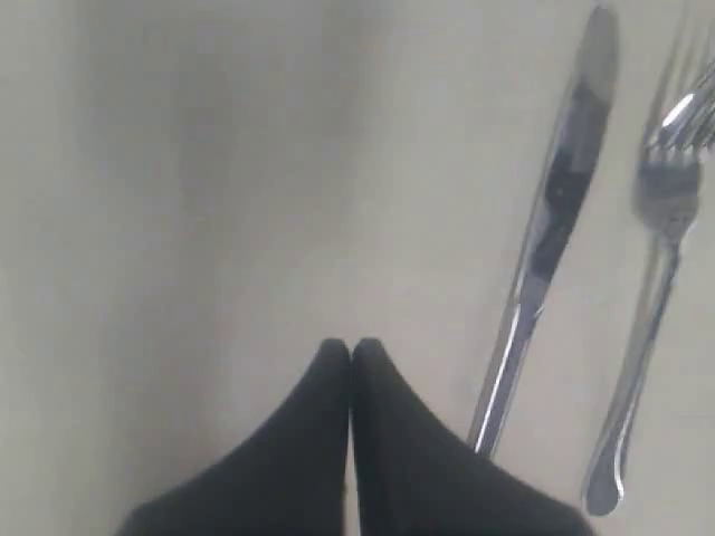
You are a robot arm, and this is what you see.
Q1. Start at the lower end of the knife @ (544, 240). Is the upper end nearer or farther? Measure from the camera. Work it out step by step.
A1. Ends: upper (618, 8); lower (479, 453)
Axis, lower to upper (right, down, forward): [0.18, -0.91, -0.37]
Result: nearer

